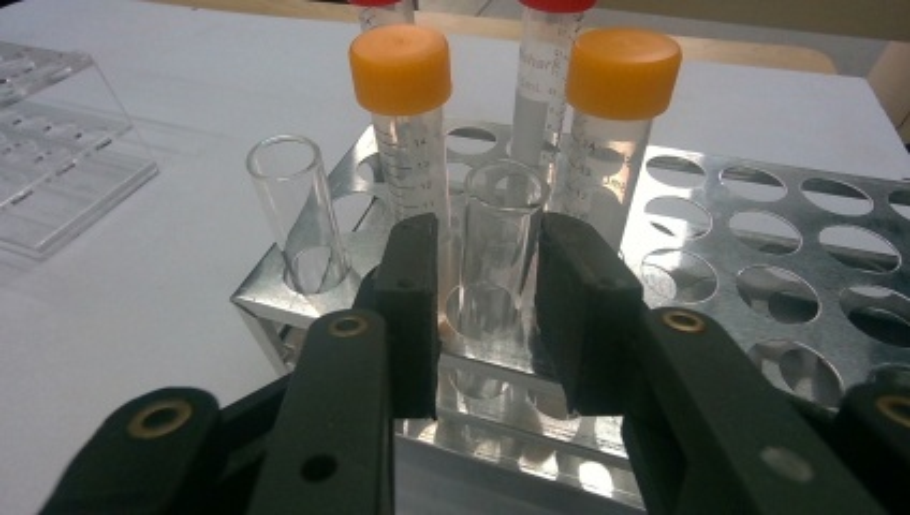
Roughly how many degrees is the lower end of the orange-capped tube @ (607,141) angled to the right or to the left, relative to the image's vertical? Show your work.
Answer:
Ends: lower (584,241); upper (634,28)
Result: left by 13°
